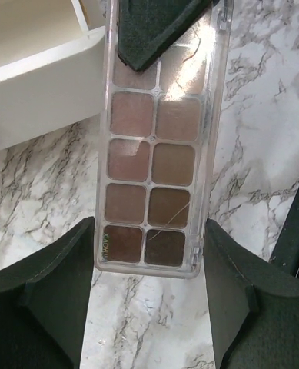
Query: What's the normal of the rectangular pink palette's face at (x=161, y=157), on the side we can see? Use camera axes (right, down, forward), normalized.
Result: [-0.08, 0.09, -0.99]
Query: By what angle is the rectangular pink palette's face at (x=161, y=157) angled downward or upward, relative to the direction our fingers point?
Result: 44° up
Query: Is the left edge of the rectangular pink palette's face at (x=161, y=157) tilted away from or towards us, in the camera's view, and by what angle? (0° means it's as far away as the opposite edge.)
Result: 2° away
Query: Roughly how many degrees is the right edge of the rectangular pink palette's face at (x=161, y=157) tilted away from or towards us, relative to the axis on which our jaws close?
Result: 2° towards
